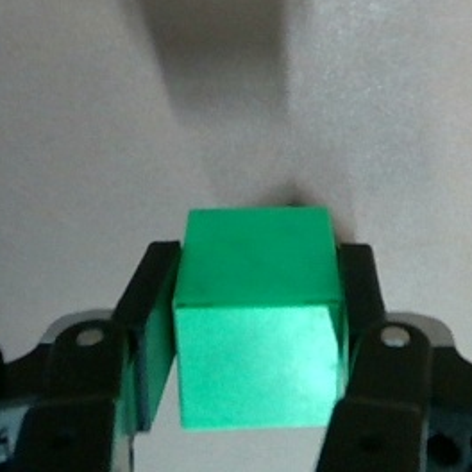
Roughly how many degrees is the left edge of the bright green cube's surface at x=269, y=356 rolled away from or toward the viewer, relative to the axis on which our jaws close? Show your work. Normal (right, down, forward): (-0.07, 0.53, -0.84)
Line between the fingertips: (0.99, -0.01, -0.10)
Result: Toward the viewer by 1°.
